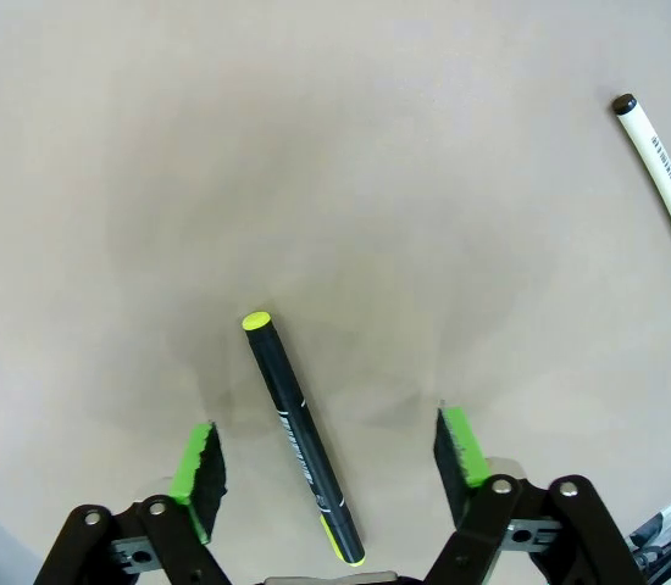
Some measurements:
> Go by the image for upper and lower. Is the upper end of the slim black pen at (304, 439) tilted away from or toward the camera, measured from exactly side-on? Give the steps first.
Ends: upper (254, 312); lower (357, 566)
Axis, lower to upper (right, down, forward): (-0.28, -0.90, -0.34)
Result: toward the camera
